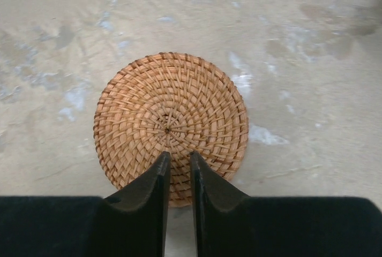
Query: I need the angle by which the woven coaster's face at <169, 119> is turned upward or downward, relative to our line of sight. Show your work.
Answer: Normal (right, down, forward): [-0.05, -0.10, -0.99]
Result: 8° up
